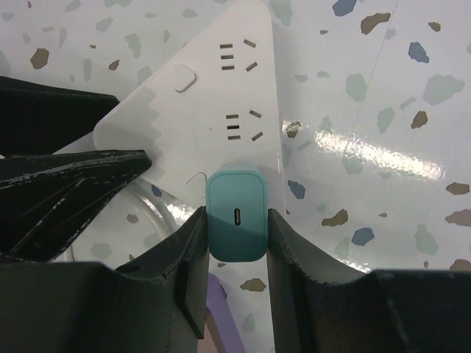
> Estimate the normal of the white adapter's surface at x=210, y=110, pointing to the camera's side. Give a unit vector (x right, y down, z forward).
x=-0.05, y=0.08, z=-1.00
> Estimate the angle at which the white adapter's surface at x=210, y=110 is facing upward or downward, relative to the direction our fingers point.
45 deg upward
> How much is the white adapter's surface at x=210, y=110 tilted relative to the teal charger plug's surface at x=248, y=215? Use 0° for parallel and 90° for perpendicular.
3 deg
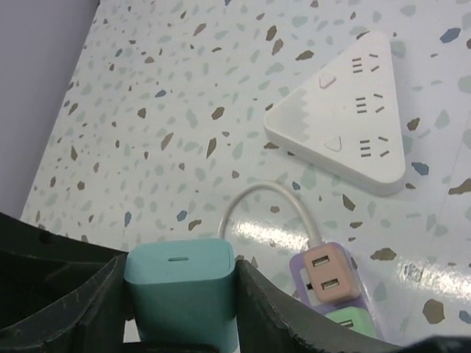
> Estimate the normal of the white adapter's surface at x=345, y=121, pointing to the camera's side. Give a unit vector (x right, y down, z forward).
x=-0.25, y=-0.37, z=-0.90
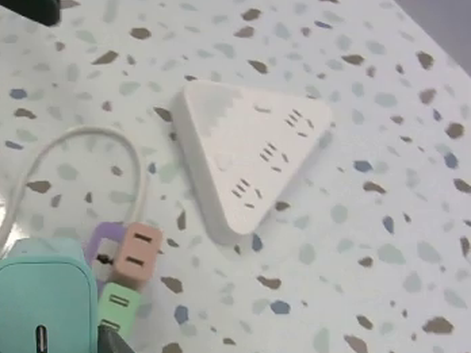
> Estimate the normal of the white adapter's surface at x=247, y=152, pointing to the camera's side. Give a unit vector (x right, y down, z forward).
x=0.46, y=-0.33, z=-0.82
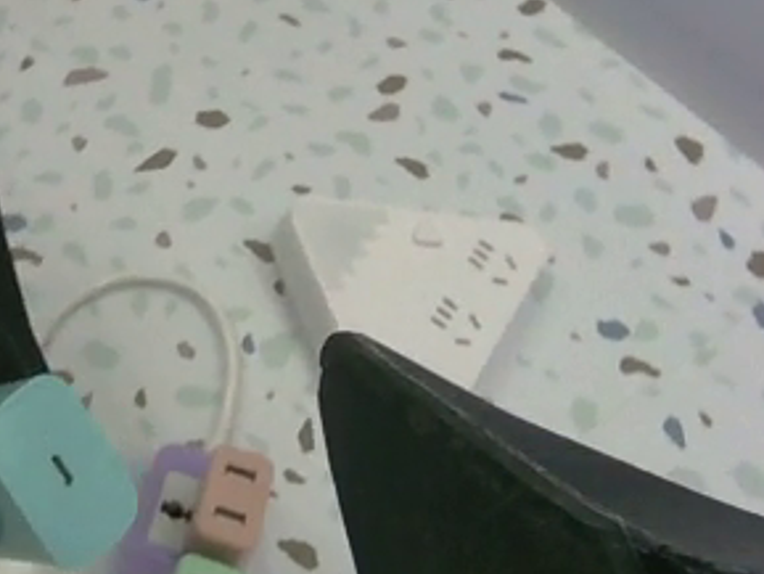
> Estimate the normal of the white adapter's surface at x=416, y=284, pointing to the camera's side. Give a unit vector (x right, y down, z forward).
x=0.42, y=-0.39, z=-0.82
